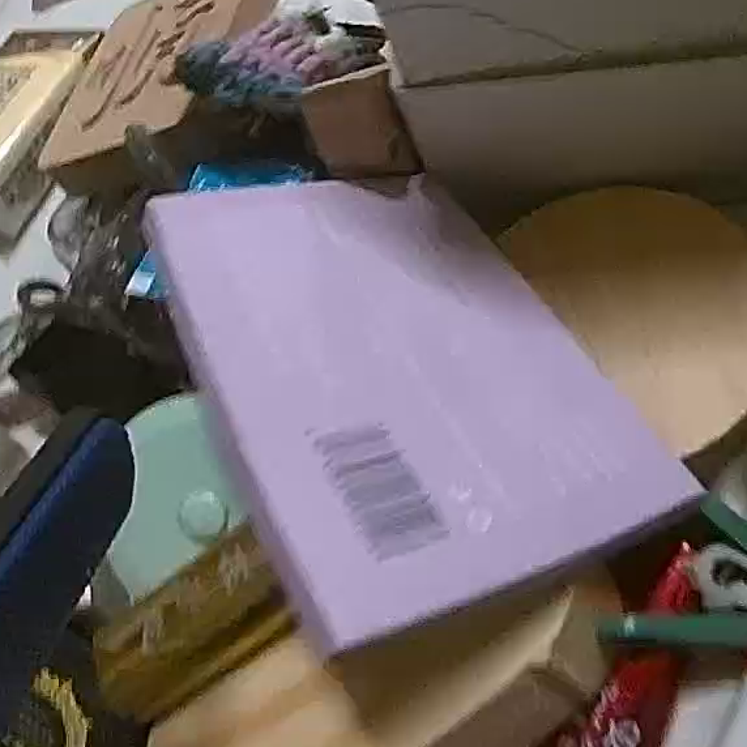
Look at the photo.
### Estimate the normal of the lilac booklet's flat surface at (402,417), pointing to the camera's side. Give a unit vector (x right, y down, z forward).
(0.11, -0.63, -0.77)

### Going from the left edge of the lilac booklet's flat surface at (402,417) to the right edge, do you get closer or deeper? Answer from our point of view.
Deeper.

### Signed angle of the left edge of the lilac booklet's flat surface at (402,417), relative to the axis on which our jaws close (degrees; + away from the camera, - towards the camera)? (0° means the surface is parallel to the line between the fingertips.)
-10

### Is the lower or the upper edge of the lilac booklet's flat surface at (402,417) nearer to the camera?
Lower.

